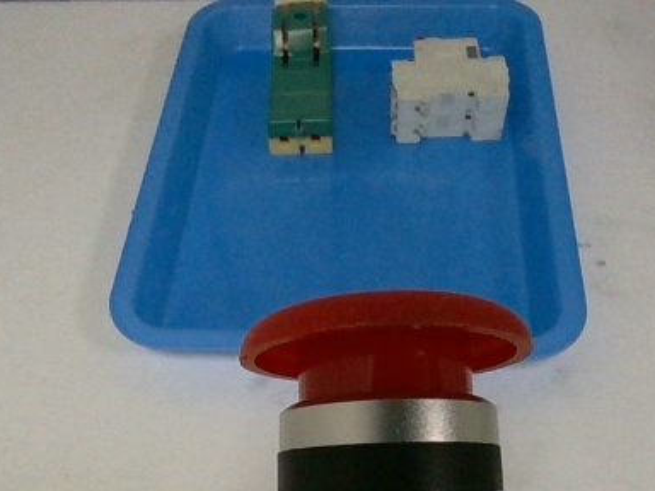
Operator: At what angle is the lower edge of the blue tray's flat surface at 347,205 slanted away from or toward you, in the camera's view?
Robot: 45° toward
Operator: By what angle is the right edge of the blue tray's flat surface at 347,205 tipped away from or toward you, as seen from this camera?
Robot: 1° toward
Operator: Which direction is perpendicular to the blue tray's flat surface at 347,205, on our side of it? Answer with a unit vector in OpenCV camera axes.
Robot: x=-0.04, y=-0.67, z=-0.74
